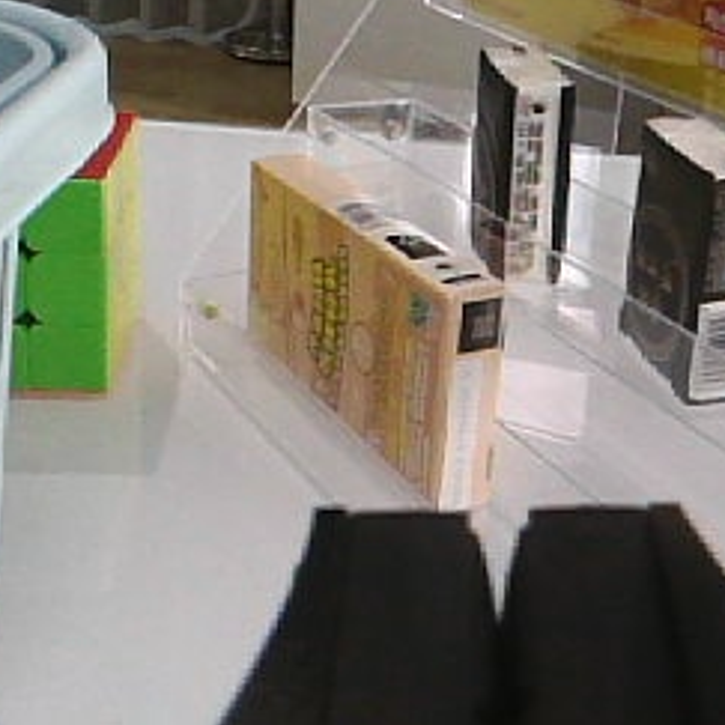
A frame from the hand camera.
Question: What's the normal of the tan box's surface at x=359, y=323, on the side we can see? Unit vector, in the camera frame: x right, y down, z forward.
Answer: x=-0.87, y=0.15, z=-0.47

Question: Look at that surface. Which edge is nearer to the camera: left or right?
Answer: Right.

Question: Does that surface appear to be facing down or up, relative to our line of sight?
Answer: Down.

